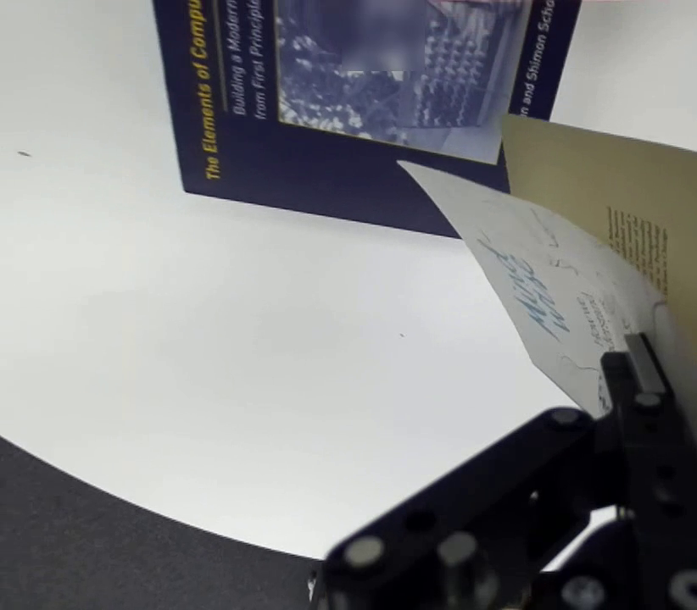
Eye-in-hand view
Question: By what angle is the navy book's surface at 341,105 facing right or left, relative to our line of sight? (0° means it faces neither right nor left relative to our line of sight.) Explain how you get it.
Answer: Normal (right, down, forward): [-0.17, 0.65, -0.74]
Result: left by 12 deg

